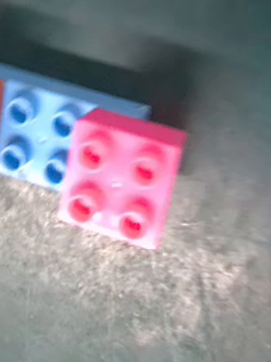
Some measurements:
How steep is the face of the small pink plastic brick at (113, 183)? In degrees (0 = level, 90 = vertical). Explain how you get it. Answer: Normal (right, down, forward): [-0.18, 0.23, -0.96]
Up: [-0.17, 0.30, -0.94]
Result: 4°.
